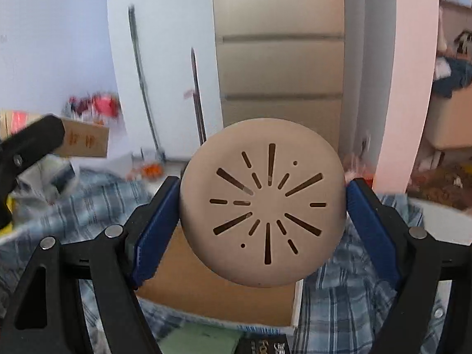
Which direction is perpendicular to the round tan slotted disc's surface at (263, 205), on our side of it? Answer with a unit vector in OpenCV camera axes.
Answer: (-0.01, -0.08, -1.00)
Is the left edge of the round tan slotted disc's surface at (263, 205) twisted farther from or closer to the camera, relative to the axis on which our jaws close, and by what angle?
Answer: closer by 5 deg
